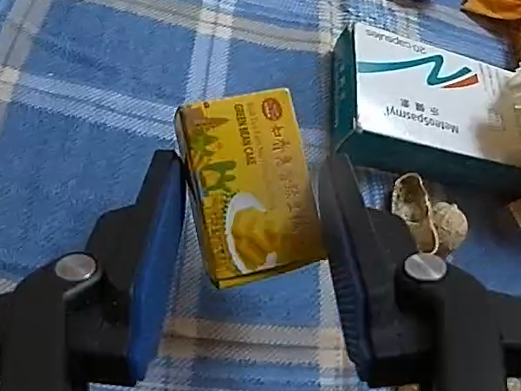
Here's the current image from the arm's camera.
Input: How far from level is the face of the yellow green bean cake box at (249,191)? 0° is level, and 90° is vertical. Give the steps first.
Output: Normal (right, down, forward): [0.19, -0.11, -0.98]
Up: [0.30, -0.39, -0.87]
Result: 19°
